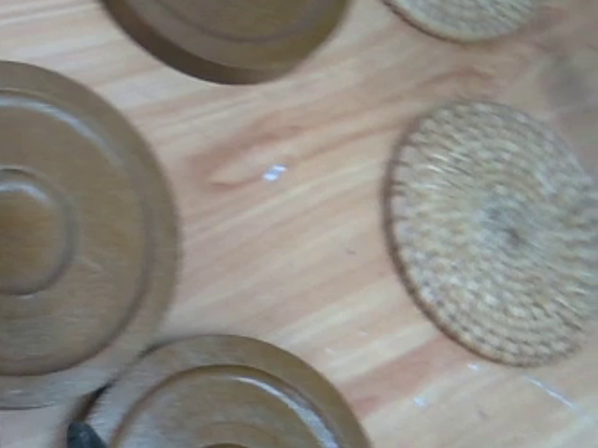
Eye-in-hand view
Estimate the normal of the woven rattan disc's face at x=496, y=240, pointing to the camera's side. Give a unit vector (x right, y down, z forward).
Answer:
[0.58, -0.33, -0.75]
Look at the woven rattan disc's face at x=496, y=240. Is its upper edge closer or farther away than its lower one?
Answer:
Farther away
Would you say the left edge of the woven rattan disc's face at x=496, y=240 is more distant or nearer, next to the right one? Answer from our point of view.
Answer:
Nearer
